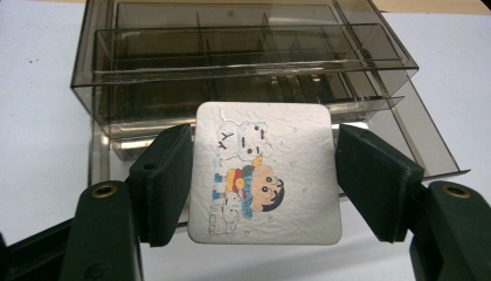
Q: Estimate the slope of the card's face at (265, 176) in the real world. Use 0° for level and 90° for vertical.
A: 10 degrees
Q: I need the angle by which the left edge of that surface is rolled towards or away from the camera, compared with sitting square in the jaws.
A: 3 degrees towards
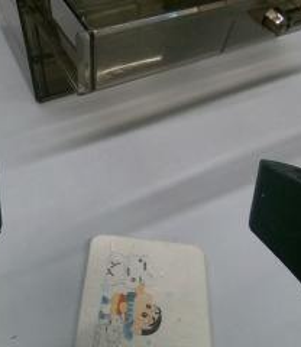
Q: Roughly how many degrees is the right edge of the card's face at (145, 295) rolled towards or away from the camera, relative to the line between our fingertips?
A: 0 degrees
